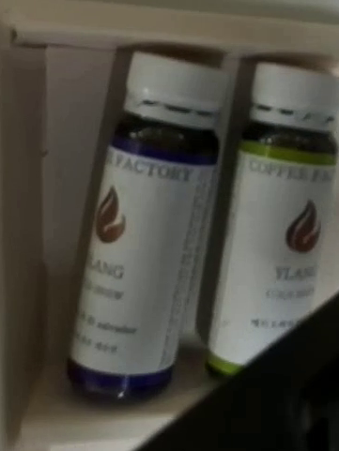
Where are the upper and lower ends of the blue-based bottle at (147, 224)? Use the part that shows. (181, 60) and (111, 398)
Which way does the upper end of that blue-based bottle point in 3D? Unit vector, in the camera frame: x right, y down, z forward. [0.18, -0.96, -0.22]
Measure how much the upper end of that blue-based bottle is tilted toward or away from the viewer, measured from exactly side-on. 14° toward
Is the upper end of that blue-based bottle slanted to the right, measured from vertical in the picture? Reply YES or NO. YES
